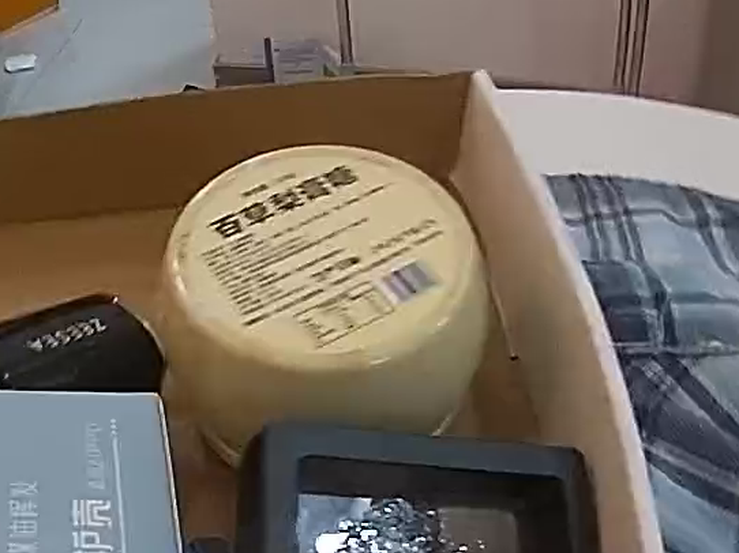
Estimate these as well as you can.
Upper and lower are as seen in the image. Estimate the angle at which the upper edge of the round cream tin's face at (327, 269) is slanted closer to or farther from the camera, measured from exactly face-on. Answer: 42 degrees farther
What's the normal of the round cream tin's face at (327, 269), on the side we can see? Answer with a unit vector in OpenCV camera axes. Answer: x=0.02, y=-0.67, z=-0.74
